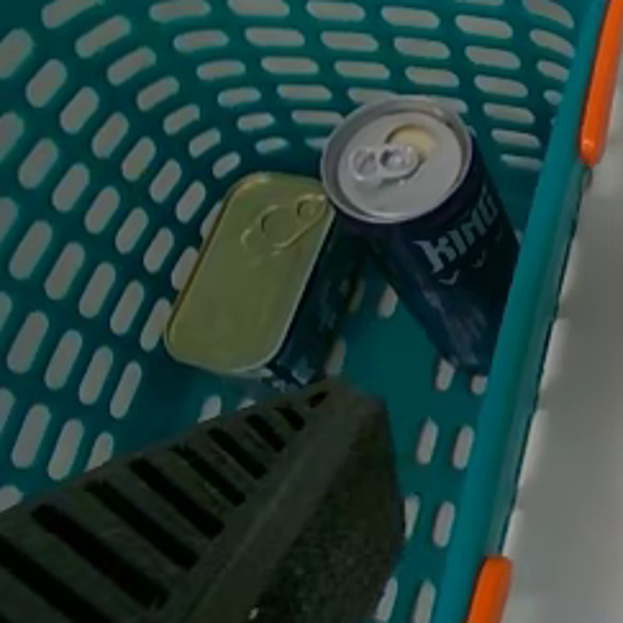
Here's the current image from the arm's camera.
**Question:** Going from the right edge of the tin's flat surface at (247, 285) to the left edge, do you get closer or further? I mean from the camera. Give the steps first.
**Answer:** Normal (right, down, forward): (-0.42, -0.46, -0.78)
Result: Further

